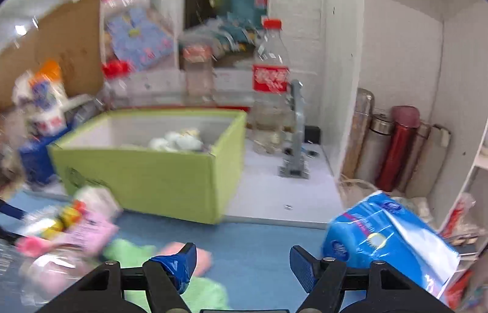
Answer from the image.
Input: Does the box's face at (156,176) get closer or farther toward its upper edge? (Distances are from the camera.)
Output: closer
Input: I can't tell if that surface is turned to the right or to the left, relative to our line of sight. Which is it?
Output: left
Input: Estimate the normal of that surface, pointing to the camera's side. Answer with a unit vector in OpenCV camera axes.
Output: [-0.20, 0.45, -0.87]
